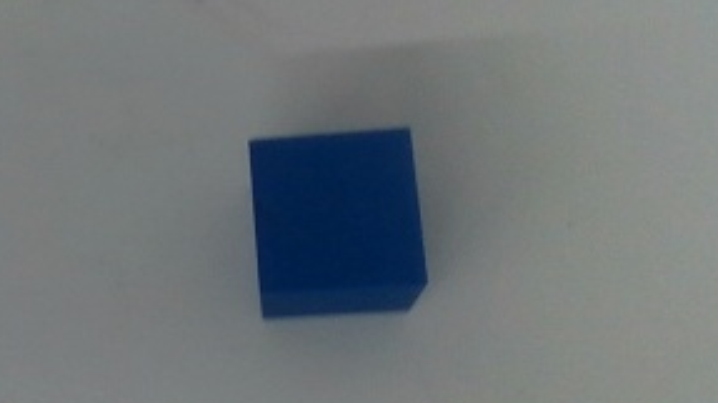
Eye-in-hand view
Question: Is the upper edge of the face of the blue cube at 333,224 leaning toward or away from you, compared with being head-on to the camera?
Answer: away from me

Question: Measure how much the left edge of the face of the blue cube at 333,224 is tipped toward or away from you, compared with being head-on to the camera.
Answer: toward me by 1°

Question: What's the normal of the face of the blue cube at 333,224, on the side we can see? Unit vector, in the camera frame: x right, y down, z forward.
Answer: x=0.04, y=-0.24, z=-0.97

